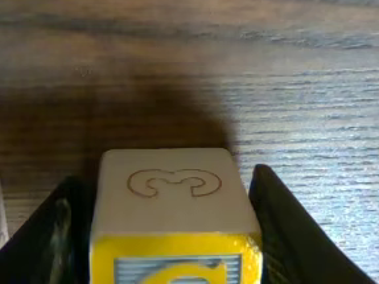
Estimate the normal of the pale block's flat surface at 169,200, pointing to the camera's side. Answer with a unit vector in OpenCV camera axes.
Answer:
(0.04, -0.87, -0.49)
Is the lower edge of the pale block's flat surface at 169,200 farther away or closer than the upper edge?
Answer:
closer
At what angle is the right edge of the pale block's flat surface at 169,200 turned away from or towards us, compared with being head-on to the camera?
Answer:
away by 2°
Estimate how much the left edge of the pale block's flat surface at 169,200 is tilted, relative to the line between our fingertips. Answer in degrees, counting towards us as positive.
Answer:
0
